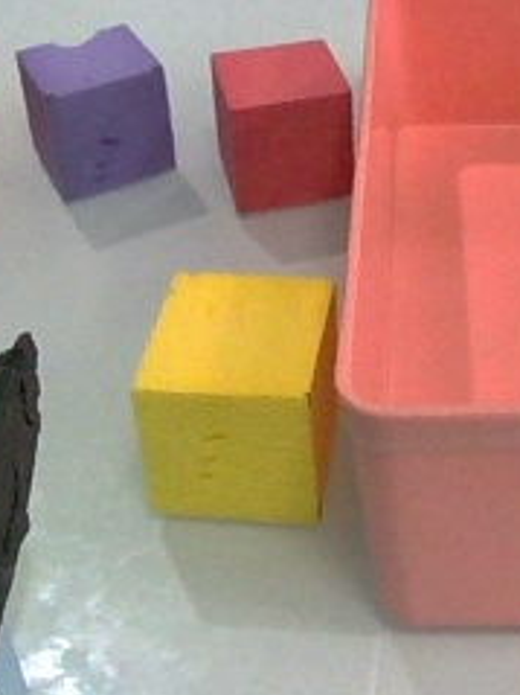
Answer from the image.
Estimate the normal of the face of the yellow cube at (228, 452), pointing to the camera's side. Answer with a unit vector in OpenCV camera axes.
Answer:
[-0.15, 0.68, -0.72]
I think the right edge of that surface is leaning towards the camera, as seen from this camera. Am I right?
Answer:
Yes
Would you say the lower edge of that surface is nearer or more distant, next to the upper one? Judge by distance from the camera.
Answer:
More distant
